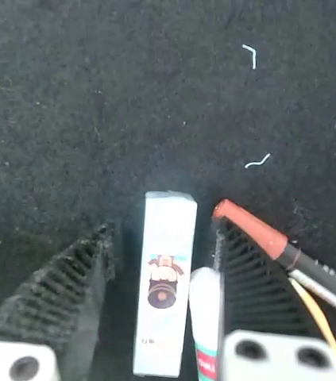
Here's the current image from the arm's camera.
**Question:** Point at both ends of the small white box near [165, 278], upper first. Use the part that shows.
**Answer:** [173, 192] and [155, 377]

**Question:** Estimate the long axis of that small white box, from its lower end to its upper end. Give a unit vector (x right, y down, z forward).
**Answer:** x=0.10, y=-0.98, z=-0.18

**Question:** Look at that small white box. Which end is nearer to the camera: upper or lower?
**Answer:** upper

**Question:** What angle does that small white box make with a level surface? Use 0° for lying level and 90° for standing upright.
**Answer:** 1 deg

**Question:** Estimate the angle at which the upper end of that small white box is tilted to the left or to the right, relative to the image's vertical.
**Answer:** 6 deg right

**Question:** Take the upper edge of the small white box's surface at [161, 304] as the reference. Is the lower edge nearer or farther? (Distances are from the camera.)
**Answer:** farther

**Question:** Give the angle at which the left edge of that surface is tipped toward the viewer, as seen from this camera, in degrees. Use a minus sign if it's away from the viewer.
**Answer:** 1

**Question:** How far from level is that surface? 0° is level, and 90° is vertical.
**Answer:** 2 deg

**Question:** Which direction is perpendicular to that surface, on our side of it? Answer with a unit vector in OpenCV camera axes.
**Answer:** x=0.04, y=0.19, z=-0.98

